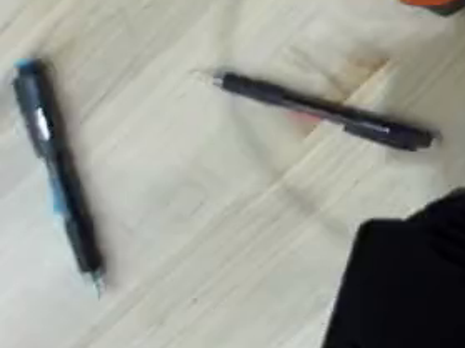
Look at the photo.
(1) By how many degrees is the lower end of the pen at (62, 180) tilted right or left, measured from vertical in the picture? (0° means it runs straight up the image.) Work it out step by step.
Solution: Ends: lower (101, 293); upper (21, 60)
Result: Right by 19°
